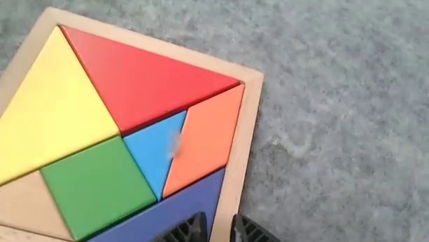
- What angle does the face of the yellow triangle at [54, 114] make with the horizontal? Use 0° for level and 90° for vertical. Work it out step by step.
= Normal (right, down, forward): x=0.13, y=-0.52, z=-0.85
Up: x=0.16, y=-0.48, z=-0.86
Result: 3°
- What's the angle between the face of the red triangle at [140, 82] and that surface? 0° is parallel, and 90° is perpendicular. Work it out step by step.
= Normal (right, down, forward): x=0.15, y=-0.50, z=-0.85
Other normal: x=0.13, y=-0.52, z=-0.85
Result: 1°
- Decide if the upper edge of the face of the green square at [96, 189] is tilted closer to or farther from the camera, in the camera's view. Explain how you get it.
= Normal (right, down, forward): x=0.15, y=-0.46, z=-0.87
Result: farther
